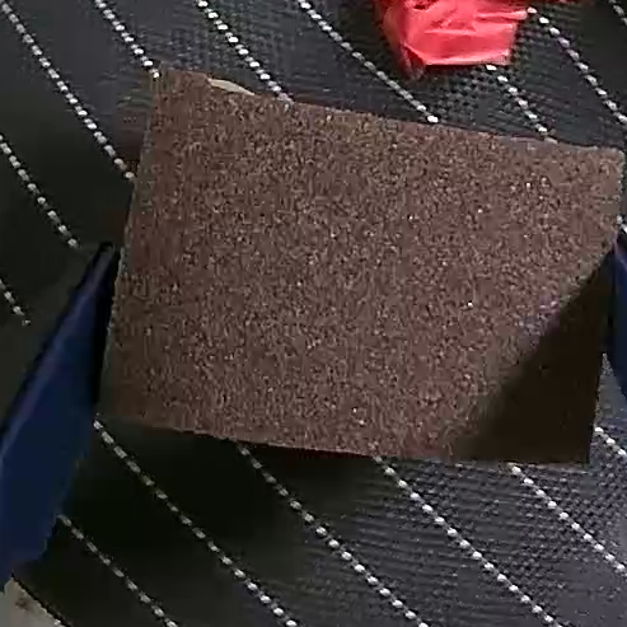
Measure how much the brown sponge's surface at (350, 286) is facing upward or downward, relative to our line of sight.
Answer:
2 degrees downward
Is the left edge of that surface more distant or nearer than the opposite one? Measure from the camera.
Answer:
Nearer
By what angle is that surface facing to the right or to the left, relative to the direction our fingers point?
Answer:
10 degrees to the right
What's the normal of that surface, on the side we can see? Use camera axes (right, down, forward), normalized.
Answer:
x=0.10, y=0.07, z=-0.99
